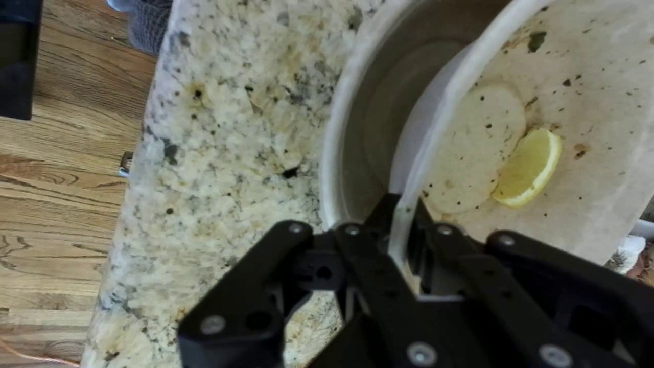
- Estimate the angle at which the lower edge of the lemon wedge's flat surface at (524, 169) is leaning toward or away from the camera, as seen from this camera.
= 6 deg toward the camera
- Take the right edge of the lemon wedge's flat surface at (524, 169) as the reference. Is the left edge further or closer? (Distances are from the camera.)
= Further
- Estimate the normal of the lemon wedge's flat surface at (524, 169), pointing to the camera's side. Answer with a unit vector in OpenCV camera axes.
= (-0.64, -0.06, -0.76)
